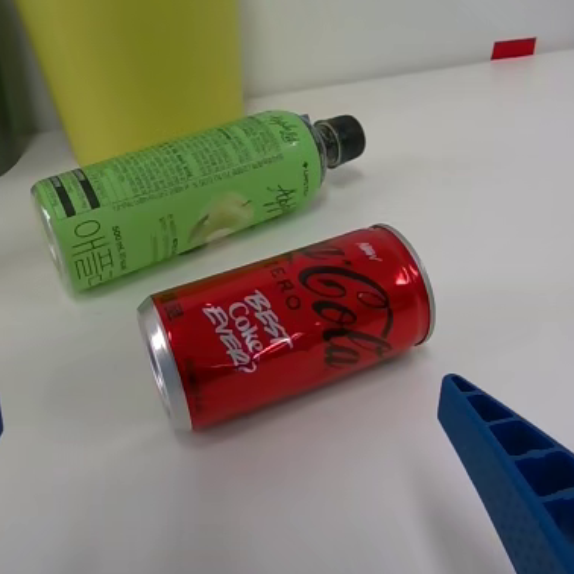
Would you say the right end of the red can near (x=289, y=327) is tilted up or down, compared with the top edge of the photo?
up
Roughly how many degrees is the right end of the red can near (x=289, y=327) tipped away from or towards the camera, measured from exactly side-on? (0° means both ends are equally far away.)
17 degrees away
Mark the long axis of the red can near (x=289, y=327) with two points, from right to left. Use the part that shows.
(x=427, y=277) and (x=154, y=375)
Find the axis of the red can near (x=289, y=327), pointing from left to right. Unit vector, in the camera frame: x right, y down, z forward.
[0.90, -0.31, 0.30]
